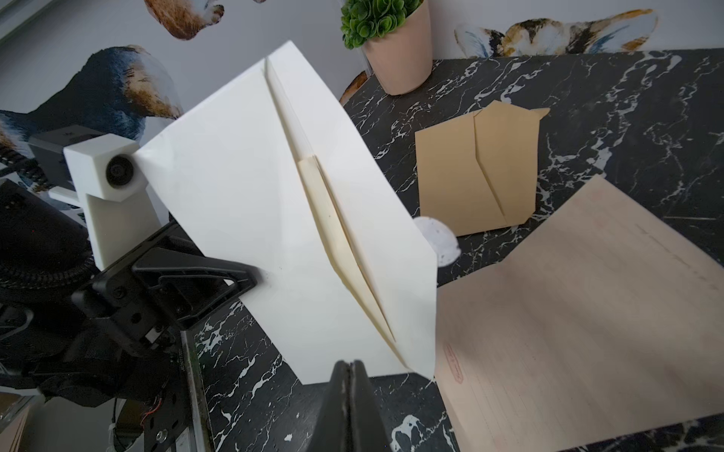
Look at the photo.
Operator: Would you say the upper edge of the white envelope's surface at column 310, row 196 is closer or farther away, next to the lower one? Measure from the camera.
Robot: closer
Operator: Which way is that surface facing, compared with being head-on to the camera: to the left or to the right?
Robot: to the left
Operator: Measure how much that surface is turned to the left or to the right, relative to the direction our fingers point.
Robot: 7° to the left
